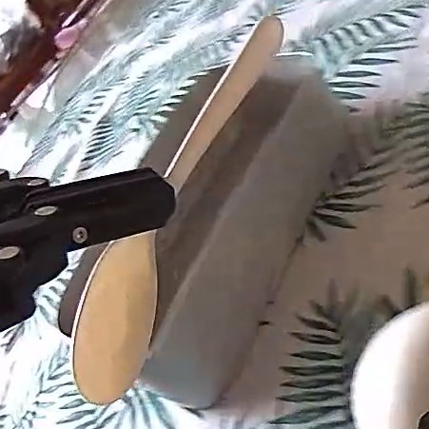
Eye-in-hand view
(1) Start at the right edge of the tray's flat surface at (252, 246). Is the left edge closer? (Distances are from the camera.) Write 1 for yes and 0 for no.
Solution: 1
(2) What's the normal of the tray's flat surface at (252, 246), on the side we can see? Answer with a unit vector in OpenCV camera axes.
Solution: x=0.65, y=0.07, z=-0.76
